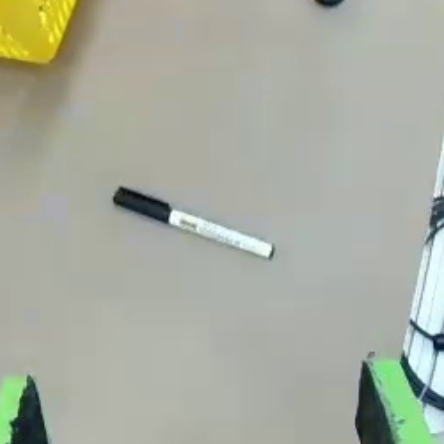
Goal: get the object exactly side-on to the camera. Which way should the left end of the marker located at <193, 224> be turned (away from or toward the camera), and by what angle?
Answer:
turn it toward the camera by 7 degrees
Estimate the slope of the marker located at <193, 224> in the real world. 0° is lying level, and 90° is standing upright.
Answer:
2 degrees
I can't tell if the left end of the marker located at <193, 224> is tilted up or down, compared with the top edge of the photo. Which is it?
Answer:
up
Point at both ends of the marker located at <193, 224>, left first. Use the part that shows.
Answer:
<113, 194> and <273, 254>
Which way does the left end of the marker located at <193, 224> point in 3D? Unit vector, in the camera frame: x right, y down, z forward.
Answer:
x=-0.94, y=-0.35, z=0.08
